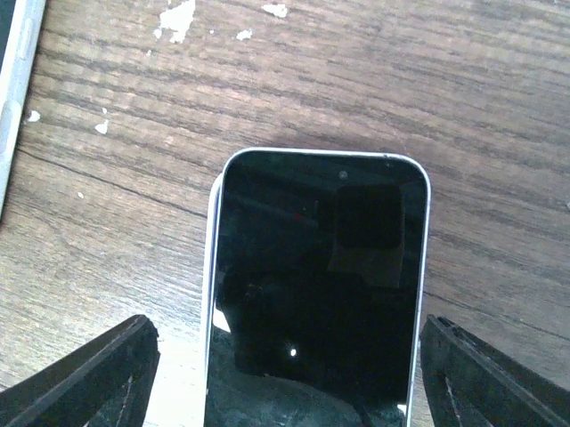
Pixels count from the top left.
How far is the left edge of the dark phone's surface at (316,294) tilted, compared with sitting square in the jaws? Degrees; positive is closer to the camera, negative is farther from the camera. -8
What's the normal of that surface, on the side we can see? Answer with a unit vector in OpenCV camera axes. x=-0.16, y=-0.01, z=-0.99
